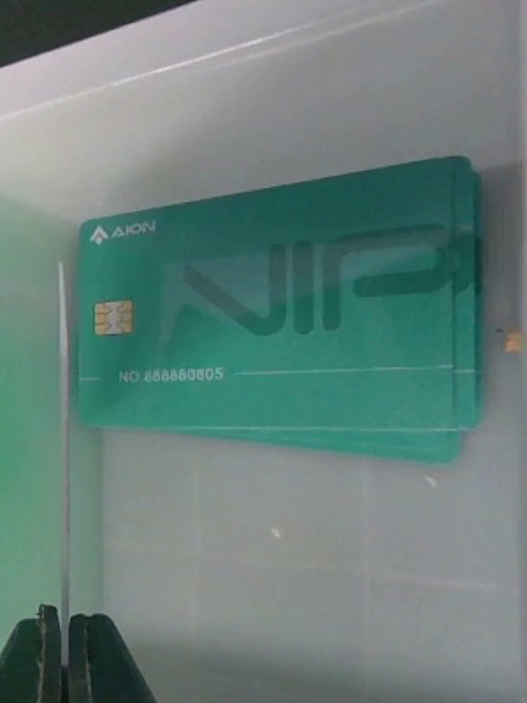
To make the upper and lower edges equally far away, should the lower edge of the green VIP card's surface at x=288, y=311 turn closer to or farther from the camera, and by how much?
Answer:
turn it 6° farther from the camera
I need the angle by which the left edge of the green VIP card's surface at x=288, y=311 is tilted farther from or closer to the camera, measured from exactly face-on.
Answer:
15° farther from the camera
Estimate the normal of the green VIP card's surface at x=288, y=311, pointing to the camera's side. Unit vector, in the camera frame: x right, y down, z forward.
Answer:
(-0.28, -0.05, -0.96)
